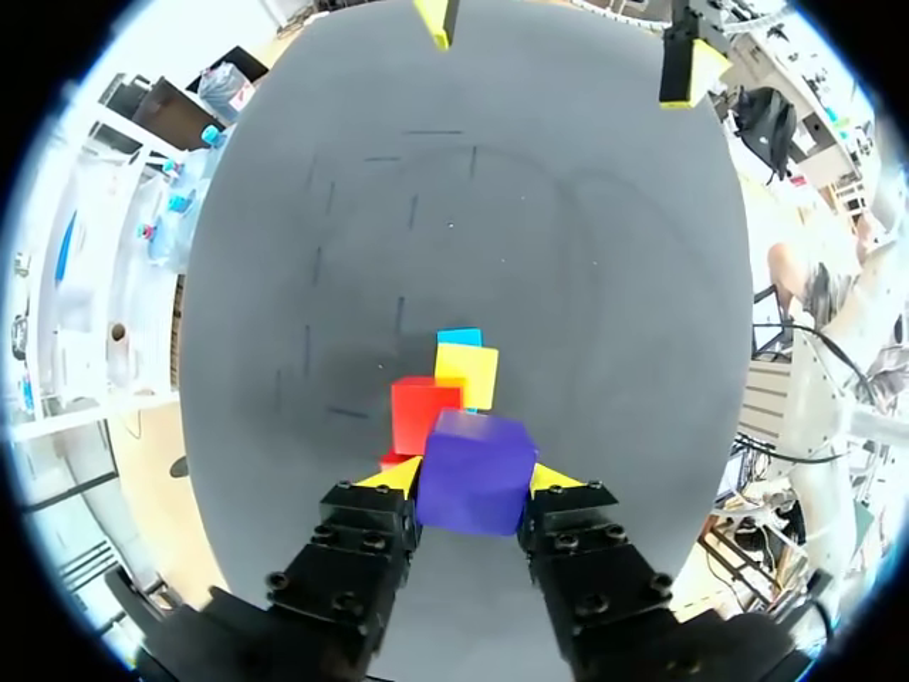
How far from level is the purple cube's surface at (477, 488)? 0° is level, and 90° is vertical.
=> 2 deg.
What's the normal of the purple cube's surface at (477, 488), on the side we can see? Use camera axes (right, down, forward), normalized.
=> (-0.10, 0.02, -0.99)
